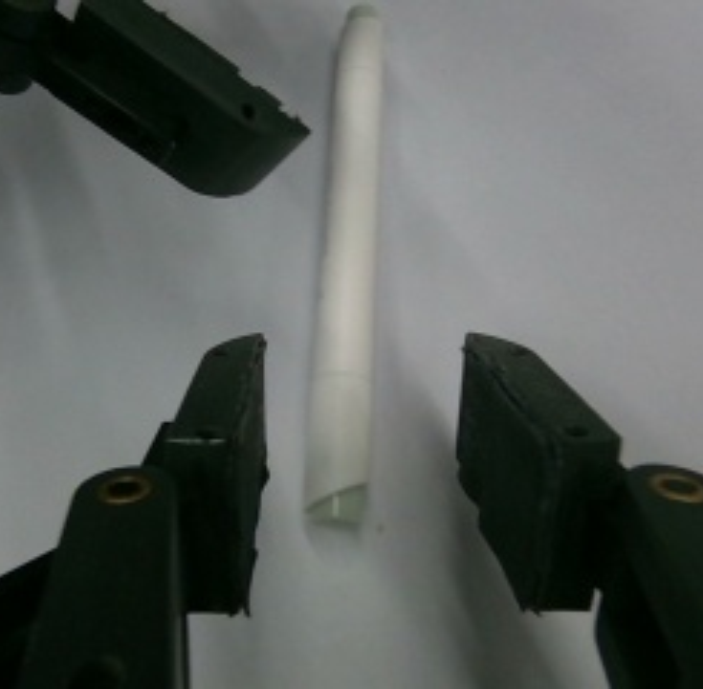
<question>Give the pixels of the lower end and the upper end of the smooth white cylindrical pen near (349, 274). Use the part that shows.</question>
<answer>(337, 520) and (361, 6)</answer>
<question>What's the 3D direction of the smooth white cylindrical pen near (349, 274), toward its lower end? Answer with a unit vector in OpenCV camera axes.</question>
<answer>(-0.04, 0.91, -0.41)</answer>
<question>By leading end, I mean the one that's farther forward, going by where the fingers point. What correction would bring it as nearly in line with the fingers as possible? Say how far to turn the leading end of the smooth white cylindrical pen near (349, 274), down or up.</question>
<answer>Turn it 48° down.</answer>
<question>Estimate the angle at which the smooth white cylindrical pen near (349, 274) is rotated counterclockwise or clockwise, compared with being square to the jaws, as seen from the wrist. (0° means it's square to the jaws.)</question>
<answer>5° clockwise.</answer>
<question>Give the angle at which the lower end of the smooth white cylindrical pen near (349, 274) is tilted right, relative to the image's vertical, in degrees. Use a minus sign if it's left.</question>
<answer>-3</answer>
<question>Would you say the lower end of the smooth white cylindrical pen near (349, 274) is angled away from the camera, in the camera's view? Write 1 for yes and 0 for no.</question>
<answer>0</answer>
